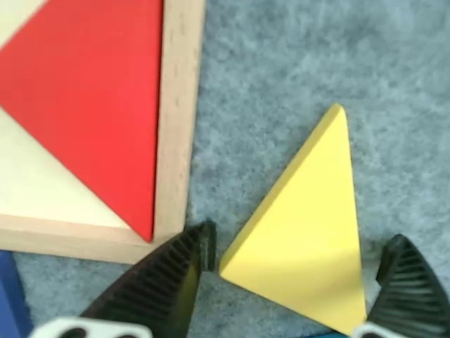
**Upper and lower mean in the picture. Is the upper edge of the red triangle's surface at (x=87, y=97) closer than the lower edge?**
yes

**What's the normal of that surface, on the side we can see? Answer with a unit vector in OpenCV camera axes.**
(-0.03, 0.41, -0.91)

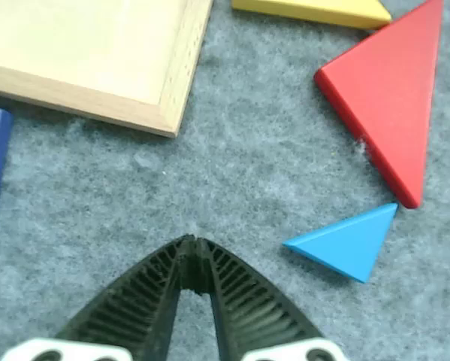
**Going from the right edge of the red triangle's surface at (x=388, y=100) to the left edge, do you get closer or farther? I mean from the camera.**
closer

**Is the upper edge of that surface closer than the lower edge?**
no

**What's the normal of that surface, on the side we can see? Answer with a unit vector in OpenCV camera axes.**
(0.09, -0.15, -0.98)

